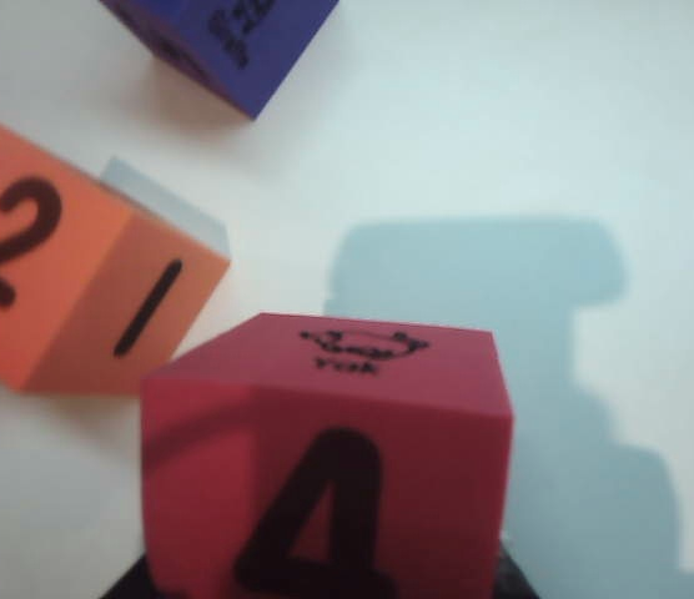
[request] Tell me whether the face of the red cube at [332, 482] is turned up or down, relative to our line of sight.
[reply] down
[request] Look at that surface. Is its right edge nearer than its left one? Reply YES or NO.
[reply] YES
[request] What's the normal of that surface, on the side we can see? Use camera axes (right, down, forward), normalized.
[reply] [-0.17, 0.10, -0.98]
